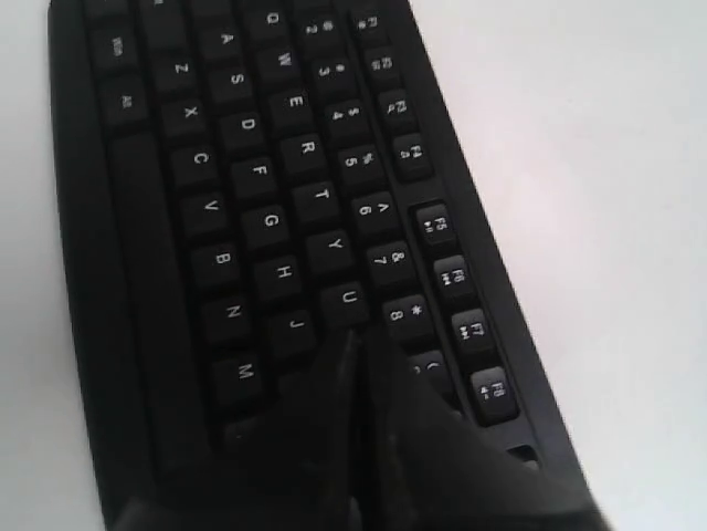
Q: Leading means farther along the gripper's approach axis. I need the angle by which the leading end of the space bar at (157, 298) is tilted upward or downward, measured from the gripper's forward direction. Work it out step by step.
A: Ends: upper (128, 135); lower (186, 465)
Axis, lower to upper (right, down, forward): x=-0.27, y=-0.93, z=0.23
Fingers: x=-0.01, y=-0.39, z=0.92
Result: 53 deg upward
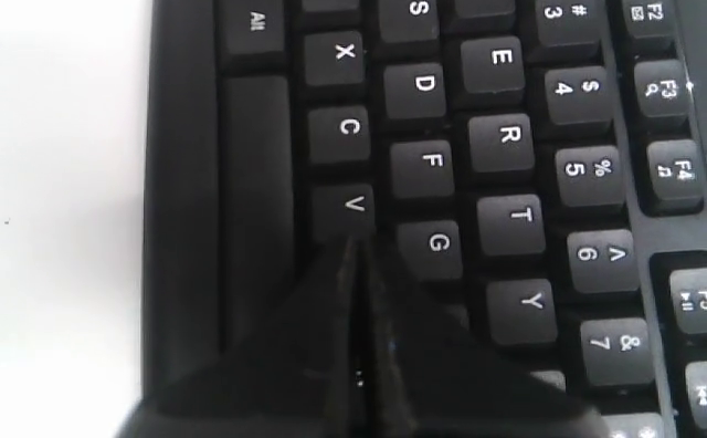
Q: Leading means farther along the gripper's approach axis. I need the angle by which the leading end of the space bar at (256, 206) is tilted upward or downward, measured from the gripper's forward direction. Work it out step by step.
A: Ends: upper (257, 76); lower (255, 345)
Axis, lower to upper (right, down, forward): x=-0.02, y=-1.00, z=0.05
Fingers: x=-0.01, y=-0.46, z=0.89
Result: 60 deg upward
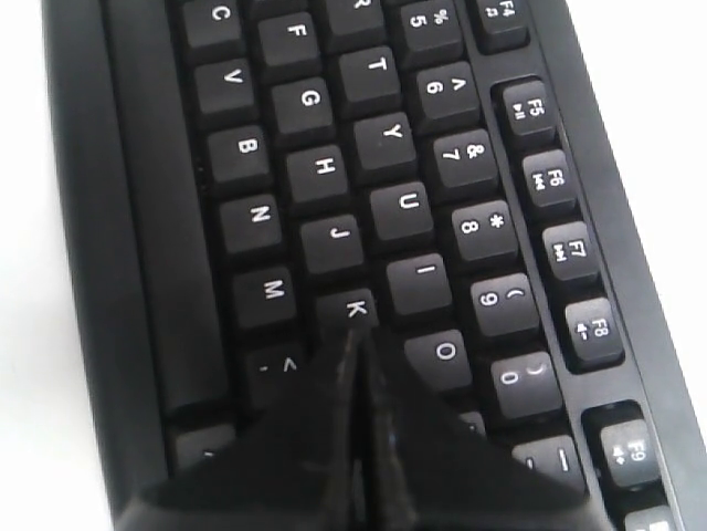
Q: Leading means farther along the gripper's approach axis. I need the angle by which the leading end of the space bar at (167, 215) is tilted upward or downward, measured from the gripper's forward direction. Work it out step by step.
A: Ends: upper (138, 9); lower (193, 409)
Axis, lower to upper (right, down, forward): x=-0.19, y=-0.97, z=0.12
Fingers: x=-0.01, y=-0.39, z=0.92
Result: 60 deg upward
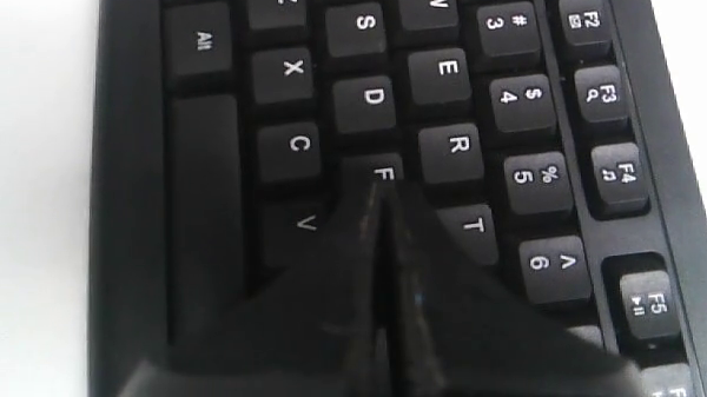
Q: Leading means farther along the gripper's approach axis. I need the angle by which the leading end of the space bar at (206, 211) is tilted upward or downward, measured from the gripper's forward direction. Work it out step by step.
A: Ends: upper (202, 96); lower (210, 336)
Axis, lower to upper (right, down, forward): x=-0.10, y=-0.99, z=0.06
Fingers: x=0.02, y=-0.51, z=0.86
Result: 55 deg upward
